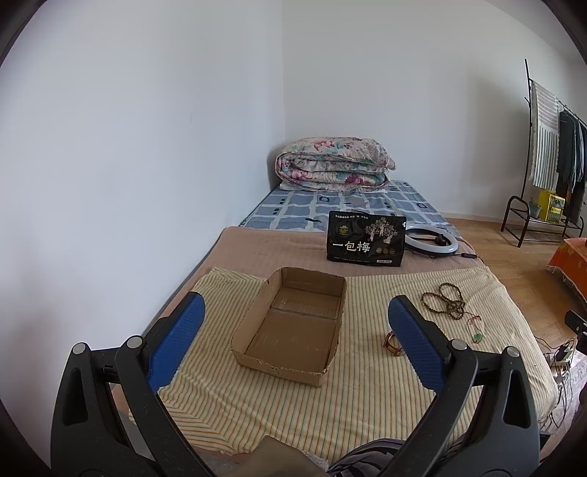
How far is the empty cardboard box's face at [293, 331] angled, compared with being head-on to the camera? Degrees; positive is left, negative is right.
2
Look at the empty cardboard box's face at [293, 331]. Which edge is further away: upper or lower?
upper
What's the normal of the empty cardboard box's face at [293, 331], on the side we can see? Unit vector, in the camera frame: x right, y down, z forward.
x=-0.03, y=-0.87, z=-0.49
